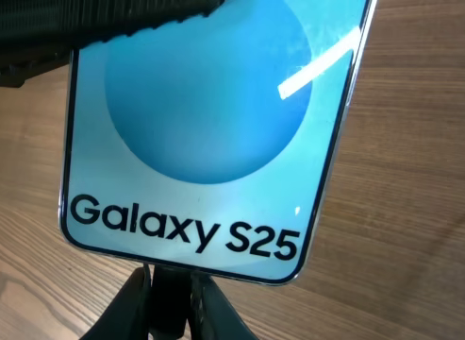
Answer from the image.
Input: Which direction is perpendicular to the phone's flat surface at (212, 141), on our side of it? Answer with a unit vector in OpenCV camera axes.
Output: (0.11, 0.14, -0.99)
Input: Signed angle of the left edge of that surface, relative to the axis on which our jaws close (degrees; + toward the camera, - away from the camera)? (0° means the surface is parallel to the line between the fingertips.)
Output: -5
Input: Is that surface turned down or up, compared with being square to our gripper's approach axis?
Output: Up.
